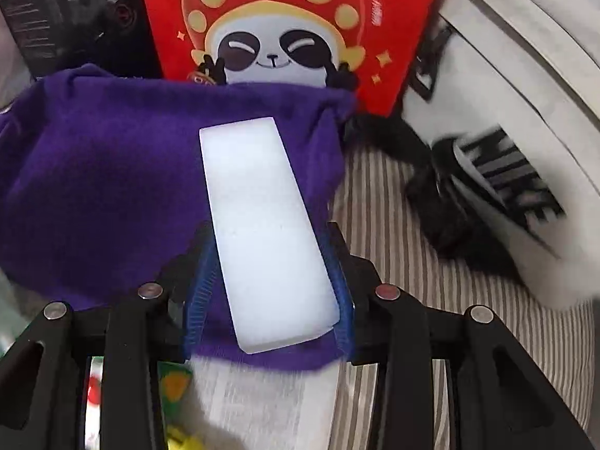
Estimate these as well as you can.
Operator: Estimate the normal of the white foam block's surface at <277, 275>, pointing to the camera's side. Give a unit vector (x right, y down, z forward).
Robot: [-0.02, -0.26, -0.96]
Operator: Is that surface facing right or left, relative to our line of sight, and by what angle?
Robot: left by 5°
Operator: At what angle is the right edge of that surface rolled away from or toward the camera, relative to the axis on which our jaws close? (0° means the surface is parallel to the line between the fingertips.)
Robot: toward by 7°
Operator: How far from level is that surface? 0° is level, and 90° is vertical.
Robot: 11°
